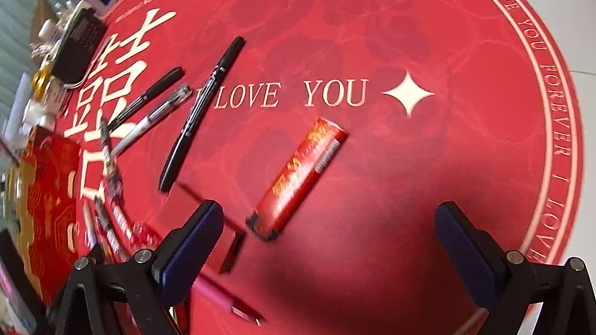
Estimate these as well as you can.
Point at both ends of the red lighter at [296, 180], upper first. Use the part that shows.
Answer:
[335, 123] and [256, 236]
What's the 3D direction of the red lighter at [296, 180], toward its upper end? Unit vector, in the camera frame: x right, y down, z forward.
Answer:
[0.57, -0.82, -0.05]
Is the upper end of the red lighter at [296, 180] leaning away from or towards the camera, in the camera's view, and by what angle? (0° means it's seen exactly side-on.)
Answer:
towards the camera by 6°
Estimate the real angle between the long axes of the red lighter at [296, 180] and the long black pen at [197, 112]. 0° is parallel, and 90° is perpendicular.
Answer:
11°
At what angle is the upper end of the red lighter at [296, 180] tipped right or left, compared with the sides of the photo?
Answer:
right by 35°
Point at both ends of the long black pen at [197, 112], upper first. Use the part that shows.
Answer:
[242, 36] and [162, 193]
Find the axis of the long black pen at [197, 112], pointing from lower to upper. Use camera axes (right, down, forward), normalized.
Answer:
[0.42, -0.91, 0.02]
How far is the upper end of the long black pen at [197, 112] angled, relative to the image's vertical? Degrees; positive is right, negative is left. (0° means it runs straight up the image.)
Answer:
27
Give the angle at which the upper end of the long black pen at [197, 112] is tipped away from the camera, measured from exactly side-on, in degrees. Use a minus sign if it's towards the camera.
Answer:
2
